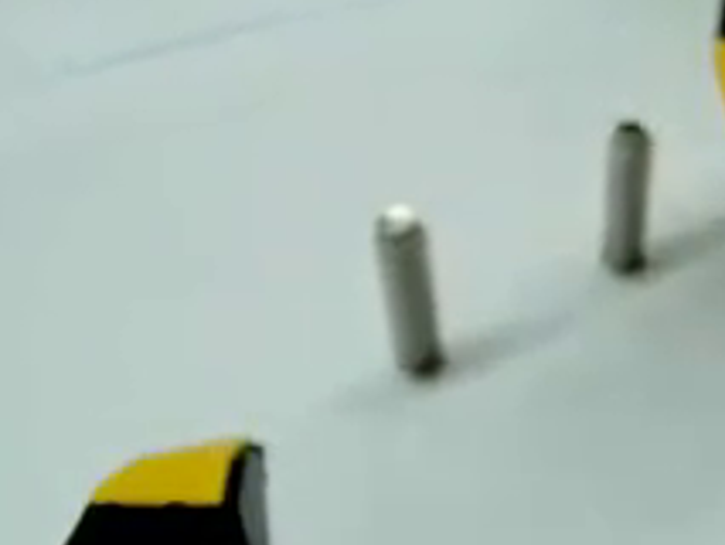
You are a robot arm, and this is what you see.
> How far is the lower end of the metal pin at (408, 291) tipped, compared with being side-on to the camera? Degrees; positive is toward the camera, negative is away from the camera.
-42
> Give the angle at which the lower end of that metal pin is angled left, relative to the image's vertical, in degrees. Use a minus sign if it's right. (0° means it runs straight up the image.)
-9
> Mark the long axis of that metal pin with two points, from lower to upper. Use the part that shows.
(423, 376) and (395, 205)
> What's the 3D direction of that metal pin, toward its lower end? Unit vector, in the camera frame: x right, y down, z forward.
(0.14, 0.76, 0.63)
